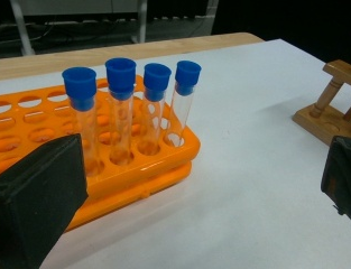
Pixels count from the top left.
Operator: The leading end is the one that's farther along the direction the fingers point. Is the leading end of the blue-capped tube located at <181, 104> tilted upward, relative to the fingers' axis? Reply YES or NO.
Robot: NO
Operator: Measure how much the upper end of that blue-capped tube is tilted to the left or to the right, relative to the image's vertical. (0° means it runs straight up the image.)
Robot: Right by 12 degrees.
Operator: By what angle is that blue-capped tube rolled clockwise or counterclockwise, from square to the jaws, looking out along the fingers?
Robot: CW by 10 degrees.
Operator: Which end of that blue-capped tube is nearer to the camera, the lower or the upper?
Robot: Upper.
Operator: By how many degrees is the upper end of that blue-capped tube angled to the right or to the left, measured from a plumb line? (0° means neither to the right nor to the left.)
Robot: 0 degrees.
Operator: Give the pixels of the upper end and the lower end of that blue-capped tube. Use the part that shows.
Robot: <190, 61> and <172, 145>
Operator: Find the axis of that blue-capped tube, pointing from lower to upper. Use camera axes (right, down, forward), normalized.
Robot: (0.15, -0.72, -0.68)
